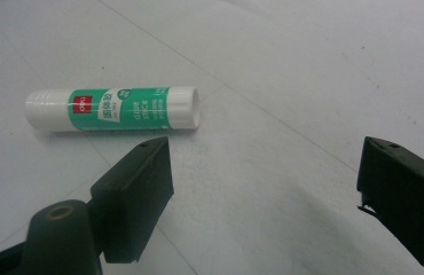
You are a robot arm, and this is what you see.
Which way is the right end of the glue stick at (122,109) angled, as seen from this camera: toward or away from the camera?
Toward the camera.
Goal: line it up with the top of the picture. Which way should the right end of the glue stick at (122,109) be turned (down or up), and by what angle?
Turn it down by 2°.
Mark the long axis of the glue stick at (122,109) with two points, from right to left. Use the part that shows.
(198,107) and (25,112)
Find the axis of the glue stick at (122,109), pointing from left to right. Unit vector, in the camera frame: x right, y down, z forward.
x=0.99, y=-0.03, z=-0.13
